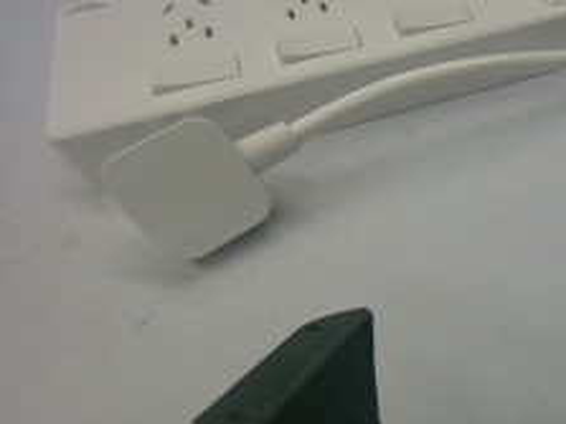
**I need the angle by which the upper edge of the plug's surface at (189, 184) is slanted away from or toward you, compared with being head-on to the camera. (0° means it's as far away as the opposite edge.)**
9° toward me

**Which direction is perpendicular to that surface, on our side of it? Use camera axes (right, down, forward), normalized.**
x=0.11, y=0.19, z=-0.98

